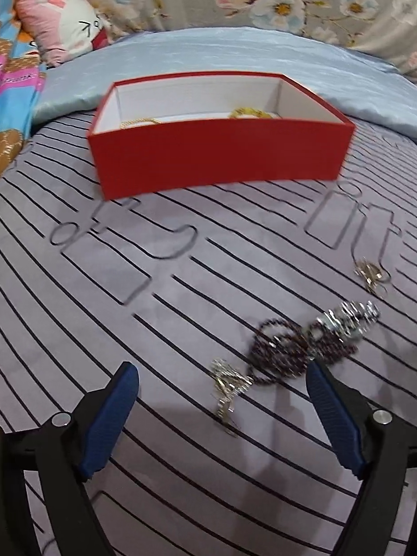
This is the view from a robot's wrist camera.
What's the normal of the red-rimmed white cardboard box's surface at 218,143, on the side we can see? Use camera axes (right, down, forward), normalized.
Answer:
[0.18, 0.83, -0.53]
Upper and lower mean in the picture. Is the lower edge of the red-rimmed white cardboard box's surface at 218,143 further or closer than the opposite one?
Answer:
Further.
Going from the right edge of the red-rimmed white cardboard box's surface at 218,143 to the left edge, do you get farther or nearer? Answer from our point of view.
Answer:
Nearer.
